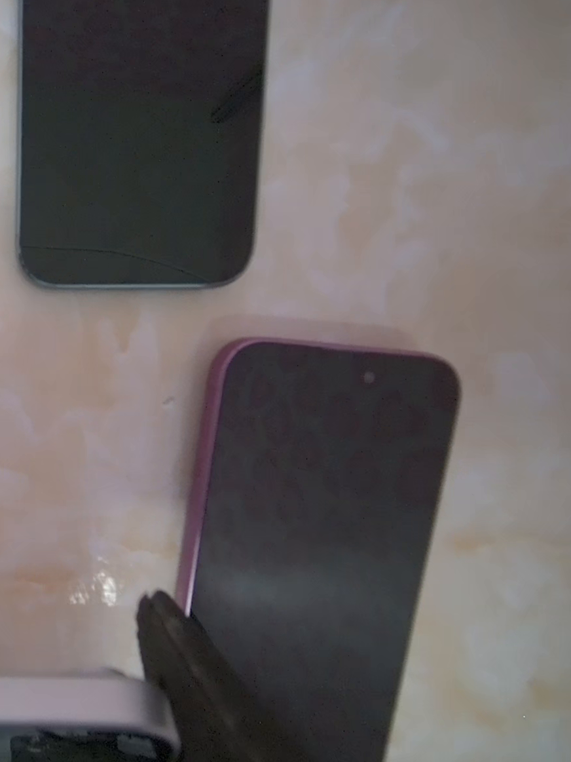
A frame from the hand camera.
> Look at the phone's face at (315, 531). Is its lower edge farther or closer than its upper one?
farther
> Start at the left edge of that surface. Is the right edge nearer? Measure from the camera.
no
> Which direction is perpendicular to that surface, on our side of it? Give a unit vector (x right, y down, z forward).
x=0.55, y=0.13, z=-0.83
